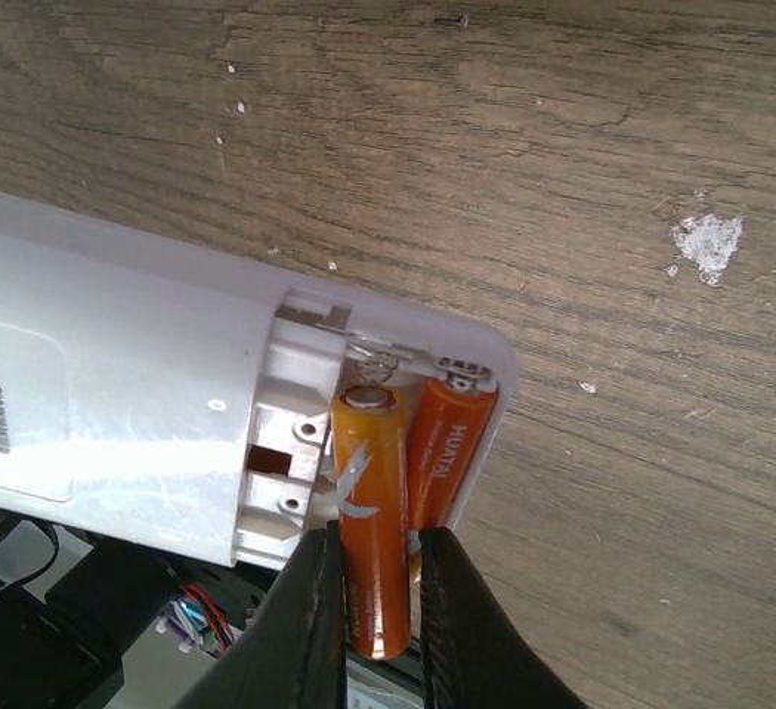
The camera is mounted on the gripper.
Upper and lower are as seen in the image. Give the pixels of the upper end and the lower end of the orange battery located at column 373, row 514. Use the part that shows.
column 364, row 384 and column 383, row 659
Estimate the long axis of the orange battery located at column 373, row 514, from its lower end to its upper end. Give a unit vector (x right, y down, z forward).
(-0.05, -0.95, -0.32)
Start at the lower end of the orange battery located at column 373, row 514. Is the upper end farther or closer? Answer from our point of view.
closer
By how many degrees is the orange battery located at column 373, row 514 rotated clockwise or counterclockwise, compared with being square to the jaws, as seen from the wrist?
counterclockwise by 2°
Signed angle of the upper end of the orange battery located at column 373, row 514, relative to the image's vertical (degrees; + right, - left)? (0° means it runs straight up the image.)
-4
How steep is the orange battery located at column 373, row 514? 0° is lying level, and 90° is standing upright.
12°
